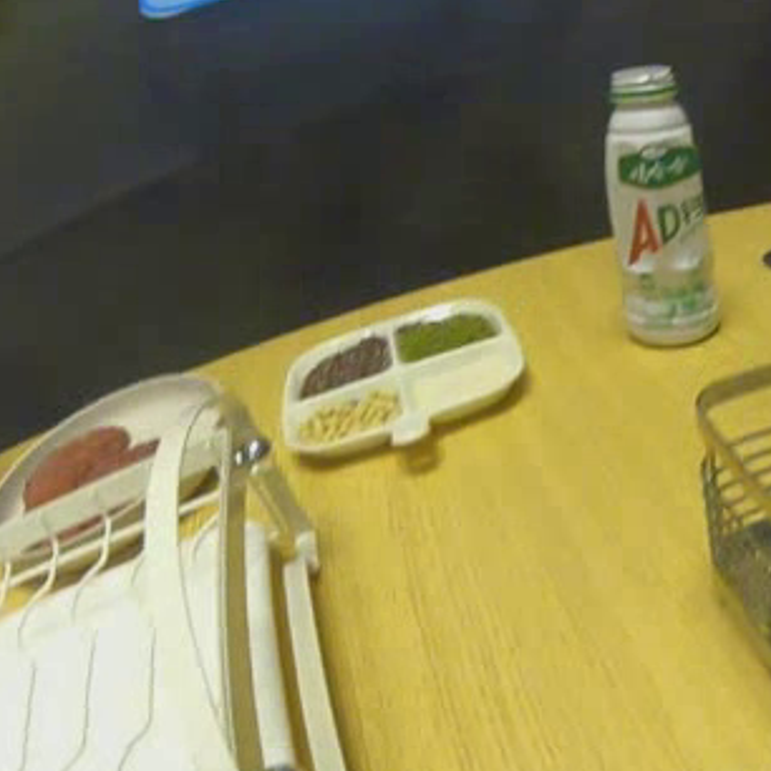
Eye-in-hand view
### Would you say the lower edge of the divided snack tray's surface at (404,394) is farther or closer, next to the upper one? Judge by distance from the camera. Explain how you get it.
Normal (right, down, forward): (-0.33, -0.82, -0.48)
Result: closer

